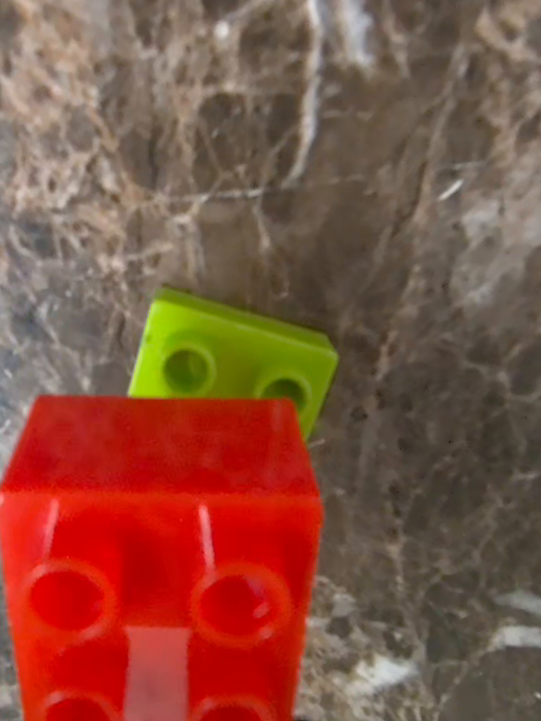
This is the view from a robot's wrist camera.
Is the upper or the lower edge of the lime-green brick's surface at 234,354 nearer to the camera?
upper

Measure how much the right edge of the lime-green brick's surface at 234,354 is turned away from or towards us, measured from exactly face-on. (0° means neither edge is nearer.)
away by 5 degrees

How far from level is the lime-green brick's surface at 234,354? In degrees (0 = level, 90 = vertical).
2 degrees

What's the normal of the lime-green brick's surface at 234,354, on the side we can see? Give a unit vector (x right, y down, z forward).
(0.14, 0.30, -0.94)

